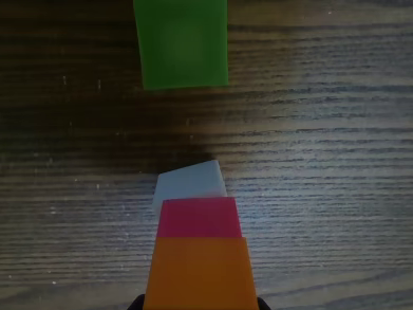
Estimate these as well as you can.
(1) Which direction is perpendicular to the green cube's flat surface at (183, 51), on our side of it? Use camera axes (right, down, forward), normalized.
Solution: [0.03, 0.35, -0.93]
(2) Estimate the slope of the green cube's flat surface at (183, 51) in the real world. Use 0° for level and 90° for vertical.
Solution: 1°
